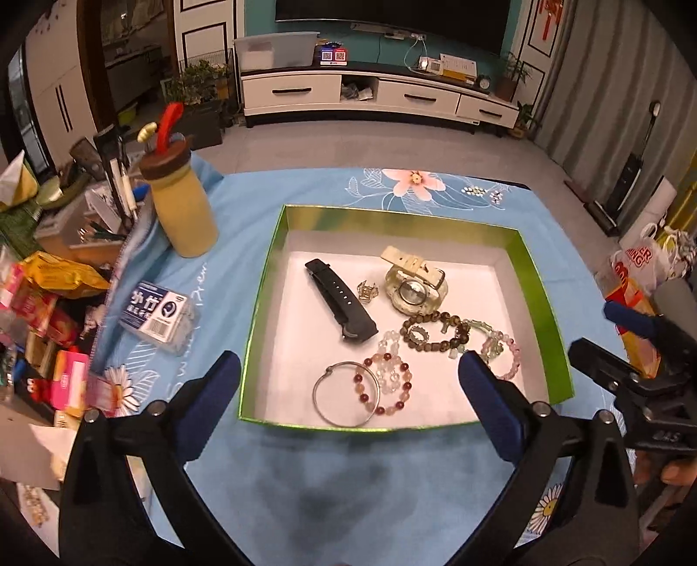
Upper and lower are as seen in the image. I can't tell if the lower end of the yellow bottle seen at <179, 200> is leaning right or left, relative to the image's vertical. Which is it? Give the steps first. Ends: lower <202, 253>; upper <161, 146>
Result: right
